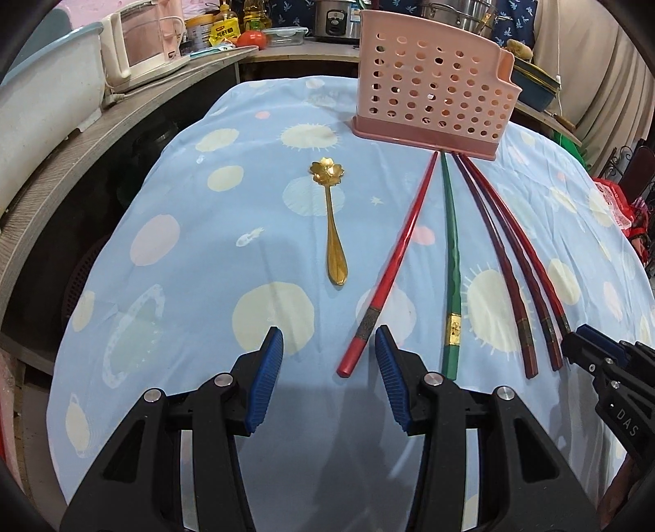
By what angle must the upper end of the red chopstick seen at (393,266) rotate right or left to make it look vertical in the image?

Turn it 22° left.

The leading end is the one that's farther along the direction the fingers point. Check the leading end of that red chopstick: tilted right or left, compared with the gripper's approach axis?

Right.

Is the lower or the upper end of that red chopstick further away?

The upper end.

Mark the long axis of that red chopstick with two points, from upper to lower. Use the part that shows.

(435,151) and (342,377)

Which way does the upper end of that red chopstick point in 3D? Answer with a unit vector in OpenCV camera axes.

[0.45, -0.74, 0.50]

